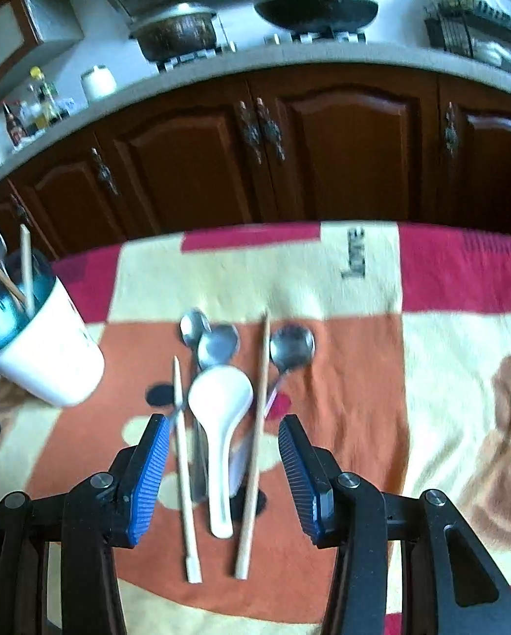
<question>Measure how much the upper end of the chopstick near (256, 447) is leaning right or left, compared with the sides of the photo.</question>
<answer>right by 6 degrees</answer>
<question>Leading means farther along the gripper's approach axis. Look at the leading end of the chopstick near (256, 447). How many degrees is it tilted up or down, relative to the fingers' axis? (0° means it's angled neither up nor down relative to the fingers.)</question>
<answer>up by 39 degrees</answer>
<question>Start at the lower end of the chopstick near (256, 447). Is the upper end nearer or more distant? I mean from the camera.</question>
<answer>more distant</answer>
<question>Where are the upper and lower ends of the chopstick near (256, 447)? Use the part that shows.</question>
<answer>(267, 312) and (239, 579)</answer>
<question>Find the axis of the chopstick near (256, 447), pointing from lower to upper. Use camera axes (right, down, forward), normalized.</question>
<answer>[0.07, -0.74, 0.67]</answer>
